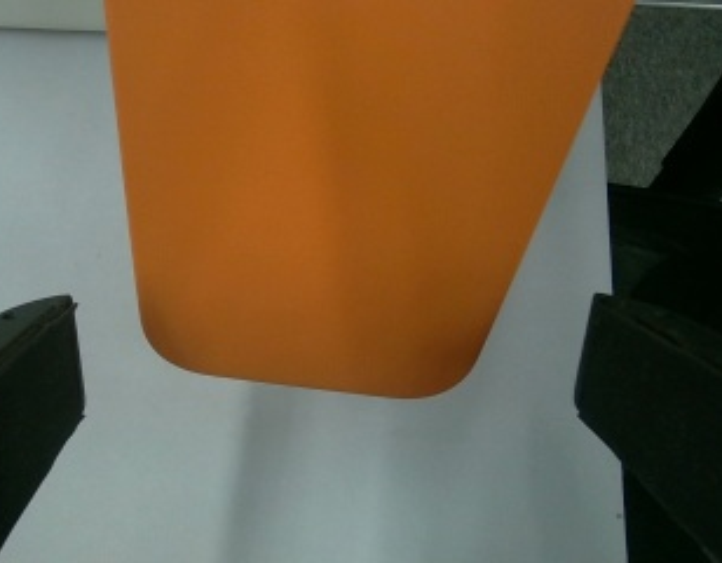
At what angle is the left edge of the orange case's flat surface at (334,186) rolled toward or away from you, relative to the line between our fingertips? 6 deg away
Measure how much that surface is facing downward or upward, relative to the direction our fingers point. 19 deg down
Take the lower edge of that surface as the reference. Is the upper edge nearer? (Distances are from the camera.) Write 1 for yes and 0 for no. 1
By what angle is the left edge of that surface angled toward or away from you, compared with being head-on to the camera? 0 deg
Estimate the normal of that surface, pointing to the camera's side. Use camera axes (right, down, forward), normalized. x=0.03, y=0.59, z=-0.81
